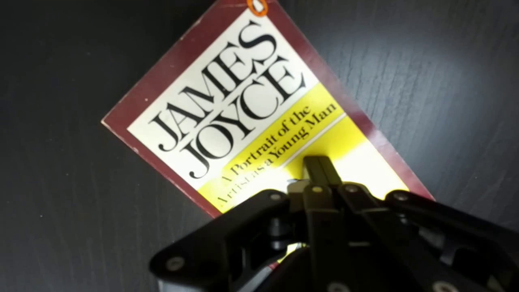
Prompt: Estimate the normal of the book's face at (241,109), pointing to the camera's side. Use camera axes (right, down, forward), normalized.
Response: x=0.03, y=0.31, z=-0.95

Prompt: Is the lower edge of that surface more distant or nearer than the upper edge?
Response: More distant.

